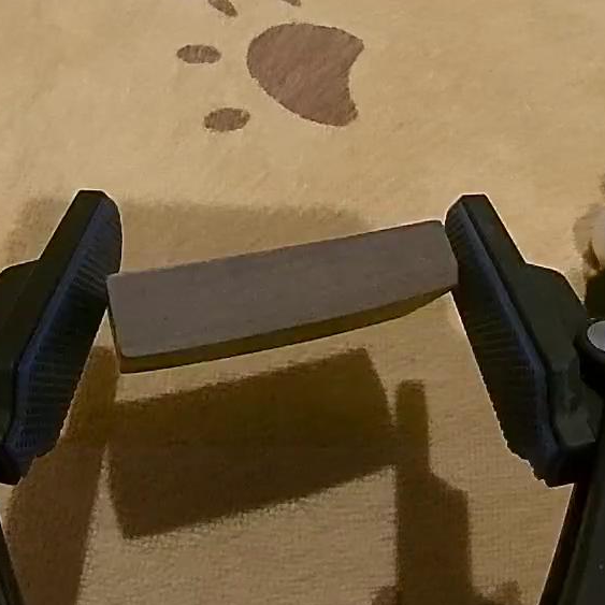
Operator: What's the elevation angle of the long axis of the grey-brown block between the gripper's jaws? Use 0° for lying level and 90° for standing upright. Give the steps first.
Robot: Ends: right [453, 256]; left [112, 327]
Axis, left to right (right, down, forward): x=0.95, y=-0.21, z=0.22
Up: x=0.15, y=-0.42, z=-0.90
Result: 2°.
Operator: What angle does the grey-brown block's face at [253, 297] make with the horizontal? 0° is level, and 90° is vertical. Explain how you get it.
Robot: Normal (right, down, forward): x=0.18, y=-0.18, z=-0.97
Up: x=0.15, y=-0.42, z=-0.90
Result: 14°.
